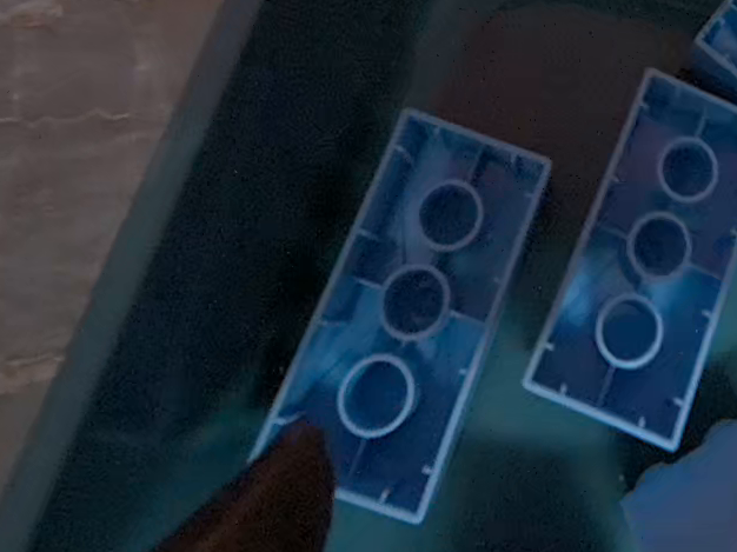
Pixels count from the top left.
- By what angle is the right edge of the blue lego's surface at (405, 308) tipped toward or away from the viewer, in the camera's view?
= 8° toward the viewer.
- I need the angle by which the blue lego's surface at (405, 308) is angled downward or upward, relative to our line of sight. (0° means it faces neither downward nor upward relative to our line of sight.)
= 0°.
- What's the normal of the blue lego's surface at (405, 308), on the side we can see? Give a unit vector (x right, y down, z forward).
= (-0.17, -0.04, -0.98)
